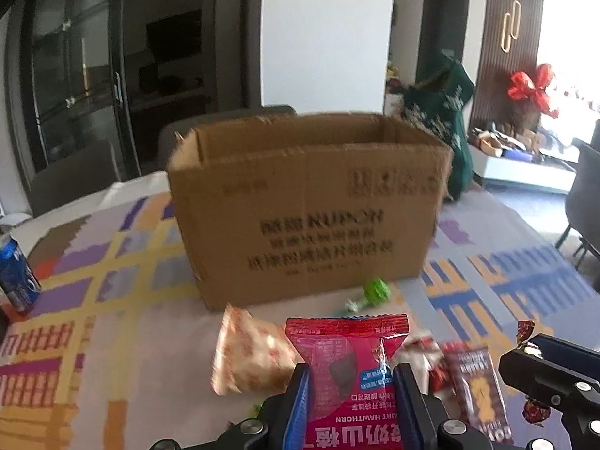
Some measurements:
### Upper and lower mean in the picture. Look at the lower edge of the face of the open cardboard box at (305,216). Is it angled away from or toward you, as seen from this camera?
Away.

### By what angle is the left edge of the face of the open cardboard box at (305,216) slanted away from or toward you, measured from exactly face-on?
Toward by 11 degrees.

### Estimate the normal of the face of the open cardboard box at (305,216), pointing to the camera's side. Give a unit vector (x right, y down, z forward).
x=0.16, y=0.53, z=-0.84

